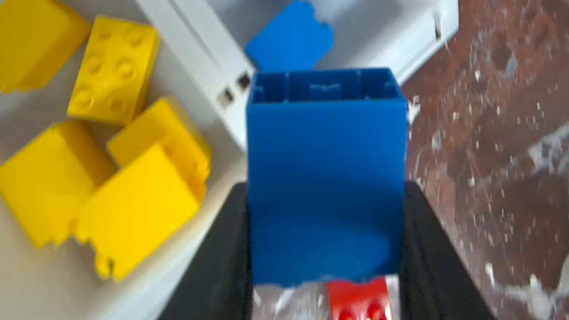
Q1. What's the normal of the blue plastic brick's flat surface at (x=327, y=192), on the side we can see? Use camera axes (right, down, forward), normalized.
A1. [0.00, 0.52, -0.86]

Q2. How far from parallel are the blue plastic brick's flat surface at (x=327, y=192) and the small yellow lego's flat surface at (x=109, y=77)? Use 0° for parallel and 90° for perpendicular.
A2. 21°

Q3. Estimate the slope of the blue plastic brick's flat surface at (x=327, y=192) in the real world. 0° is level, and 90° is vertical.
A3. 22°

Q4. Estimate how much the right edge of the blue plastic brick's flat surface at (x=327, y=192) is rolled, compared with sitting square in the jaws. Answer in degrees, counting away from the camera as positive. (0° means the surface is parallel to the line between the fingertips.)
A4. 5

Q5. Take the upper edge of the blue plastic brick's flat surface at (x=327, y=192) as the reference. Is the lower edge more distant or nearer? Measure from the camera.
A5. more distant

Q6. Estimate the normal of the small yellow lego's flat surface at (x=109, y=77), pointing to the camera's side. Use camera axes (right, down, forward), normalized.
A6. [0.11, 0.18, -0.98]

